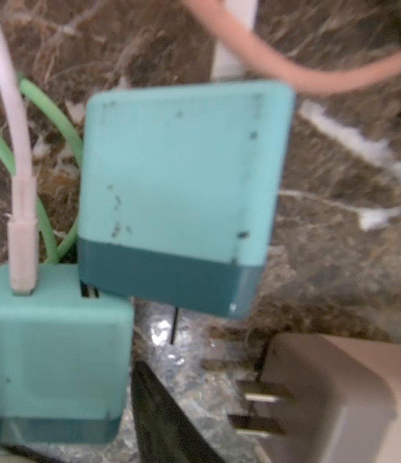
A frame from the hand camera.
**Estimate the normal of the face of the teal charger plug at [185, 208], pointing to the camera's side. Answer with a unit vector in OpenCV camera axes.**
[0.06, 0.18, -0.98]

